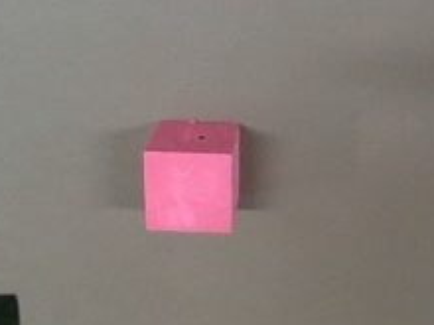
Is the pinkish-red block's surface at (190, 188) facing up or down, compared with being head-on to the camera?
down
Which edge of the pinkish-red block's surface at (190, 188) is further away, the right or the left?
left
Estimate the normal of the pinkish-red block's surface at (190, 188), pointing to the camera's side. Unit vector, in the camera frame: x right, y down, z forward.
(-0.11, 0.37, -0.92)
